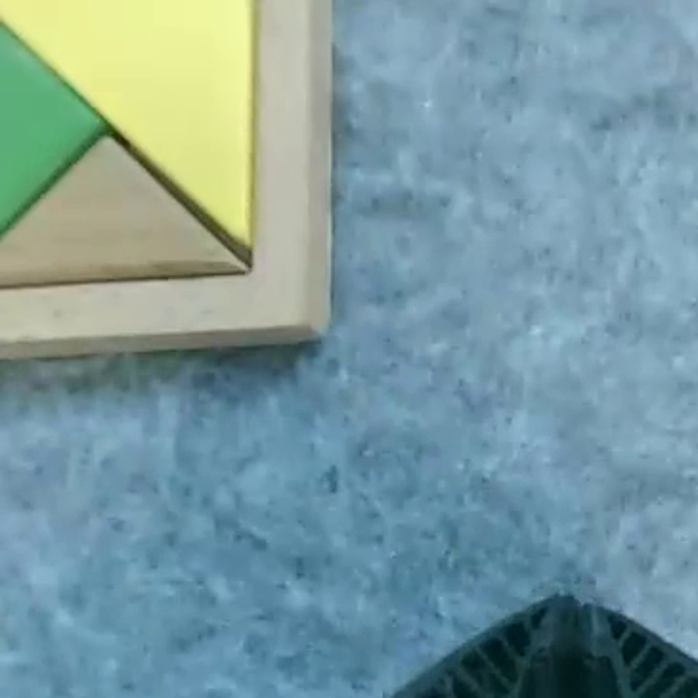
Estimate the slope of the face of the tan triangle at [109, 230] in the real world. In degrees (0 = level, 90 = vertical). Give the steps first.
Normal (right, down, forward): x=-0.34, y=-0.24, z=-0.91
Up: x=-0.35, y=-0.26, z=-0.90
Result: 2°
